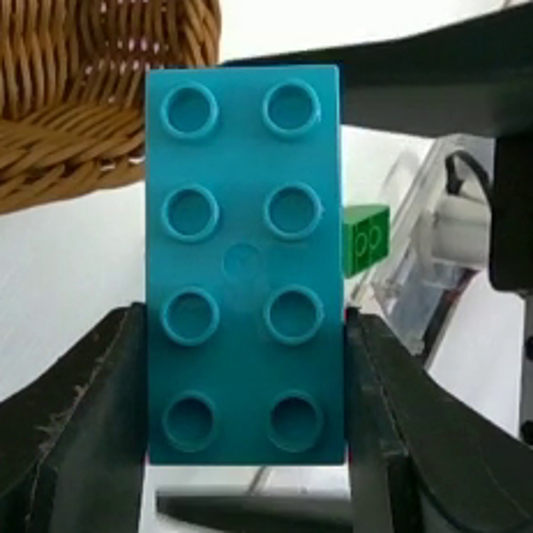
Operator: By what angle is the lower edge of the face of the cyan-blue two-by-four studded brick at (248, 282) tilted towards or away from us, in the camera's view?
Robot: 1° away
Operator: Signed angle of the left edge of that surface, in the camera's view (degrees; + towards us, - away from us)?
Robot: -4
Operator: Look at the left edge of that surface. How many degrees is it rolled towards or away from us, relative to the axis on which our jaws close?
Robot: 1° away
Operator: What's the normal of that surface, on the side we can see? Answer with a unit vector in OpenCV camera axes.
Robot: [-0.04, 0.00, -1.00]
